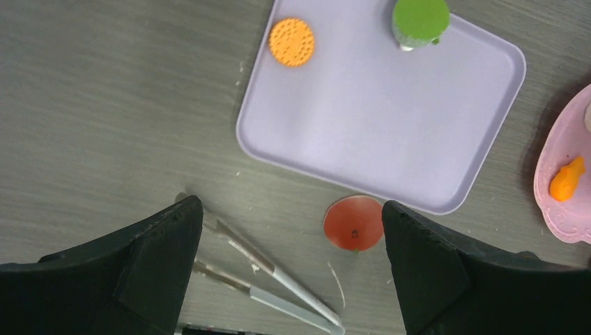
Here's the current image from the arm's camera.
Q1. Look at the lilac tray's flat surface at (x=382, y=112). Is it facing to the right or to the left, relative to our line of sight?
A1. right

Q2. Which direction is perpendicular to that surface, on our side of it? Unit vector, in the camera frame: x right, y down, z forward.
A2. x=0.14, y=0.26, z=-0.95

